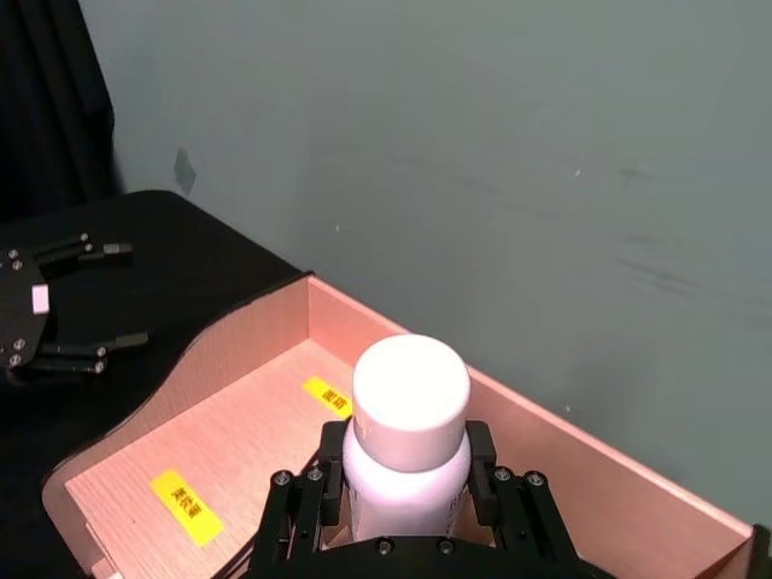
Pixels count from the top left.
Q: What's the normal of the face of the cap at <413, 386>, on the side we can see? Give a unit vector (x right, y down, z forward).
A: x=0.00, y=-0.79, z=-0.62
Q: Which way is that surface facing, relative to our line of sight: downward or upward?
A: up
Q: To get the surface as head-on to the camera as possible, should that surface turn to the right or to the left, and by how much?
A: turn it left by 3°
